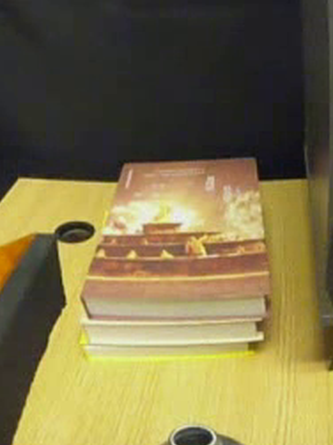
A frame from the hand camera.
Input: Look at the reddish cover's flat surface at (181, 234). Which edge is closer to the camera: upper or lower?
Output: the lower edge
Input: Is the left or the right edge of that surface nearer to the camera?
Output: the right edge
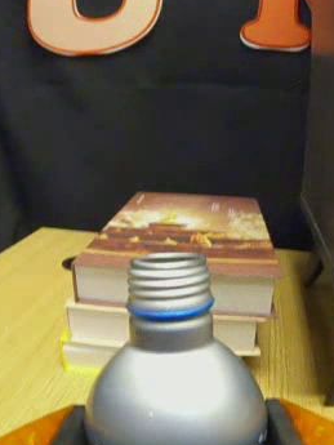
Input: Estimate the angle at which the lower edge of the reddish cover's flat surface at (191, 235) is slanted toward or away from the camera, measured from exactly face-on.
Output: 67° toward the camera
